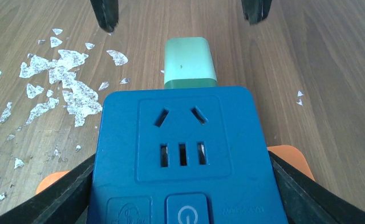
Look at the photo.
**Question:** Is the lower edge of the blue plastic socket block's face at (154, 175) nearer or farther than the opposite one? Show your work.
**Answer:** Normal (right, down, forward): (0.03, -0.46, -0.89)
Result: Nearer.

